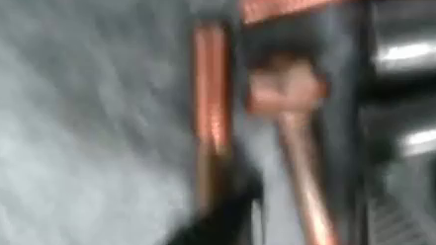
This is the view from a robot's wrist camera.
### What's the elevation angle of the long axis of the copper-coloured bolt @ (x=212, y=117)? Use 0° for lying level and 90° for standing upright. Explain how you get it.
Ends: upper (x=210, y=24); lower (x=214, y=209)
Axis, lower to upper (right, down, forward): [-0.01, -0.90, -0.43]
Up: [-0.19, 0.39, -0.90]
Result: 2 degrees

